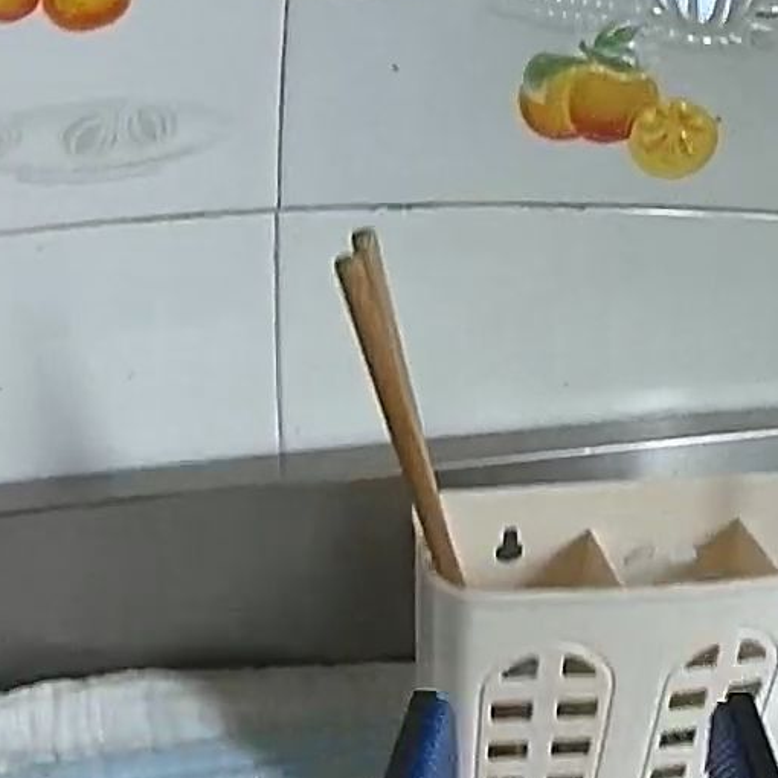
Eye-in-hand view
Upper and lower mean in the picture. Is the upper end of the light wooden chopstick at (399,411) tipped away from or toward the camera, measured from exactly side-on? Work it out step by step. Ends: upper (349,233); lower (454,587)
Axis, lower to upper (right, down, forward): [-0.26, -0.87, -0.43]
Result: Toward the camera
